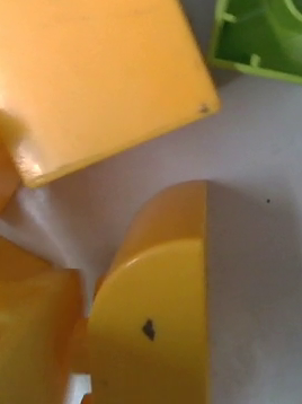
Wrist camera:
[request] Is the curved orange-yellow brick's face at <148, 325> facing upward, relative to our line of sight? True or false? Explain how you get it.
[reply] Normal (right, down, forward): [-0.11, 0.32, -0.94]
Result: False
